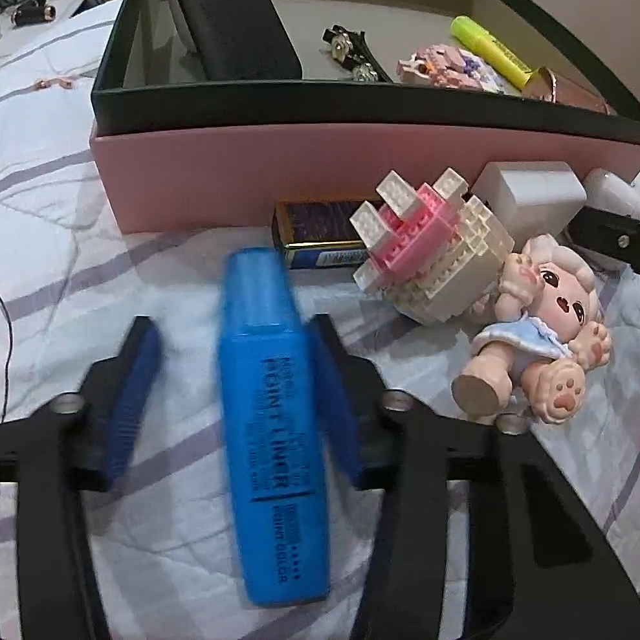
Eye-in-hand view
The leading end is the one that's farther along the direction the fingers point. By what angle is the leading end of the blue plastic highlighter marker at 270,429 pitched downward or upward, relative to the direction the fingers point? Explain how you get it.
Ends: upper 247,249; lower 290,604
Axis, lower to upper (right, down, forward): x=-0.19, y=-0.94, z=0.29
Fingers: x=-0.22, y=-0.48, z=0.85
Result: Up by 42°
